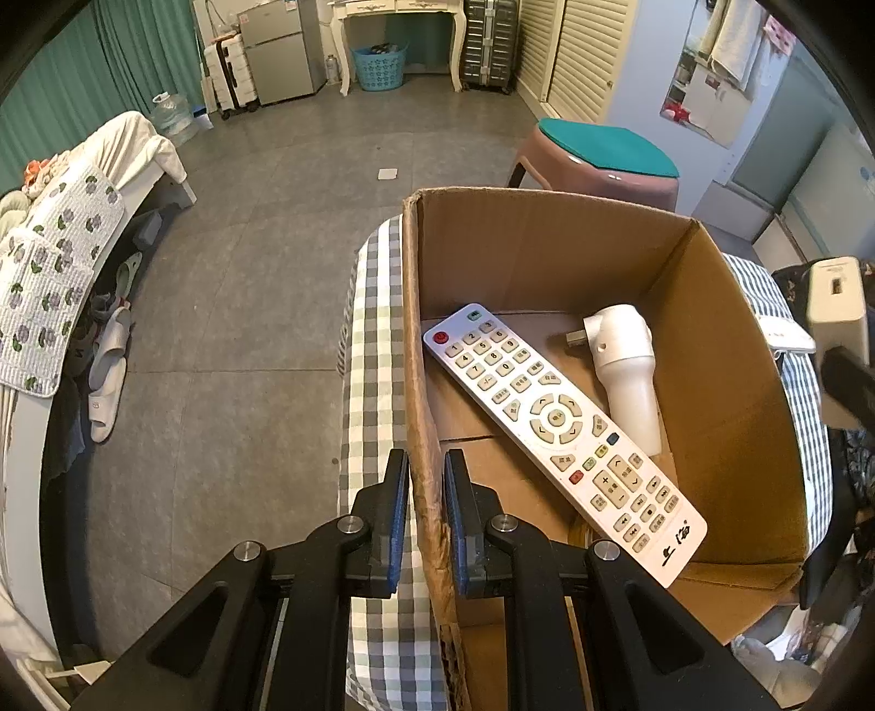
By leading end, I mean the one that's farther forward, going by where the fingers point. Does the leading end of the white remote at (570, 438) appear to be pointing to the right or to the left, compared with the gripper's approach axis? Left.
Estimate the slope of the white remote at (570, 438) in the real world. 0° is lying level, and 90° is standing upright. 12 degrees.
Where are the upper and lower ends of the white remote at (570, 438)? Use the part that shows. (441, 314) and (687, 567)
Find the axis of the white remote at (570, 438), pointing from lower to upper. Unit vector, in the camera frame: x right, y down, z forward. (-0.60, -0.61, 0.51)
